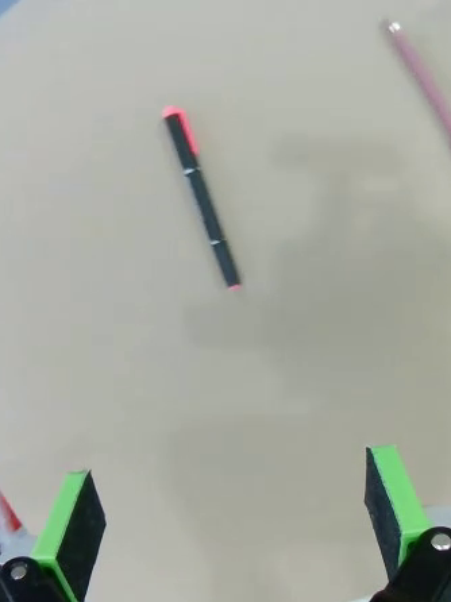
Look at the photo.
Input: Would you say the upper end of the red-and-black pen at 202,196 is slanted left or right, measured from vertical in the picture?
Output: left
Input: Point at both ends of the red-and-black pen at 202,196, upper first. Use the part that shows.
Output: 170,106 and 234,288
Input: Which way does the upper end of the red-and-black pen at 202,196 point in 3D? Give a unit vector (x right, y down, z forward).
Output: x=-0.33, y=-0.94, z=-0.07
